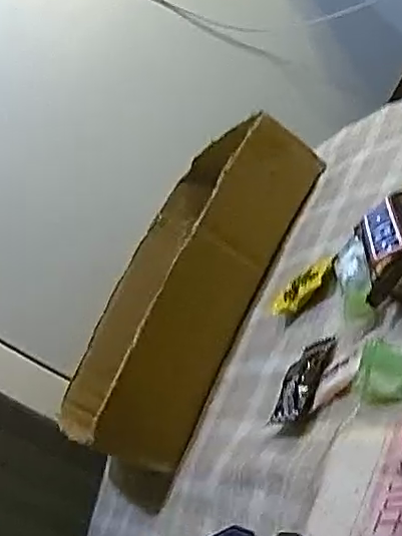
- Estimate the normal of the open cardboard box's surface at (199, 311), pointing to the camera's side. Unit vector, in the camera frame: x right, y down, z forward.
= [0.44, -0.06, -0.90]
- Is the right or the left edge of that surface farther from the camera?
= right
